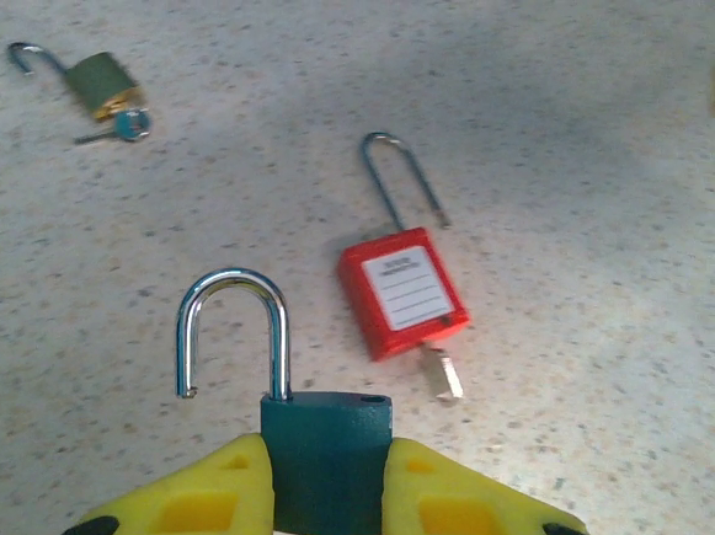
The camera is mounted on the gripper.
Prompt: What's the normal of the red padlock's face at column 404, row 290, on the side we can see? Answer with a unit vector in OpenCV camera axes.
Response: [0.22, -0.40, -0.89]

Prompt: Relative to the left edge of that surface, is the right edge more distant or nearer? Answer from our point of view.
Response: More distant

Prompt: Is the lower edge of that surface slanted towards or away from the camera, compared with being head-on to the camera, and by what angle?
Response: Towards by 22°

